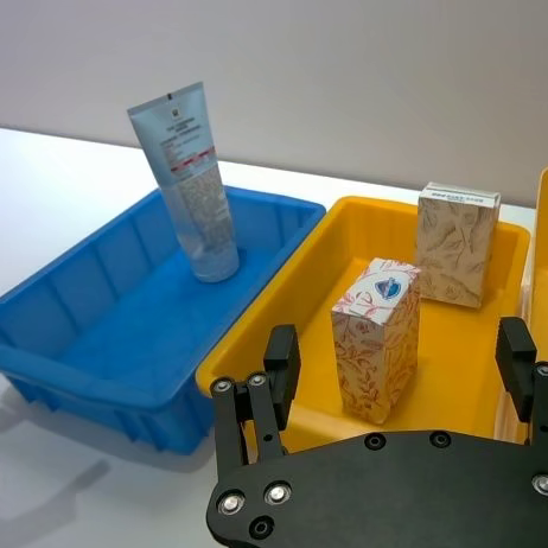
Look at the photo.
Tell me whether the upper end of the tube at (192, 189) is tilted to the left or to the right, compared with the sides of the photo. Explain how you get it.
Ends: upper (159, 89); lower (222, 279)
Result: to the left
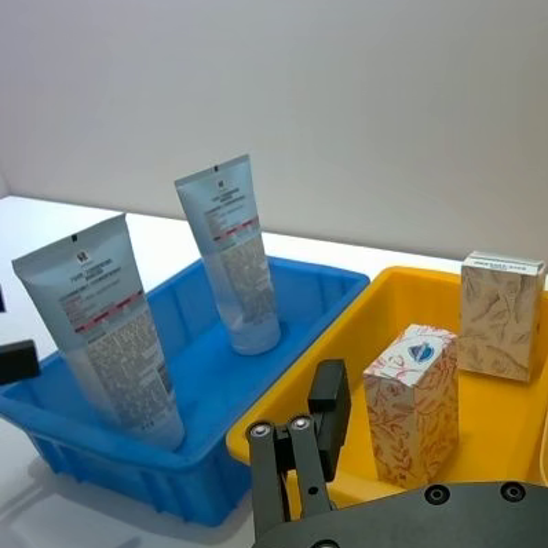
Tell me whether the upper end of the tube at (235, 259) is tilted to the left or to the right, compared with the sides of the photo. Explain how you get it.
Ends: upper (208, 161); lower (260, 352)
Result: to the left
